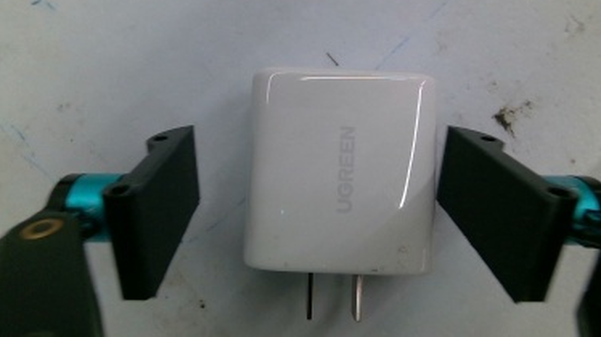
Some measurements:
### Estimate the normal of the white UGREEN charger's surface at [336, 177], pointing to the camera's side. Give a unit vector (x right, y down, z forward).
x=0.03, y=-0.02, z=-1.00

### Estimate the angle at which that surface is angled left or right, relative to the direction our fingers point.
0 deg

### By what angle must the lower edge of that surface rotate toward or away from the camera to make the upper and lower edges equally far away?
0 deg

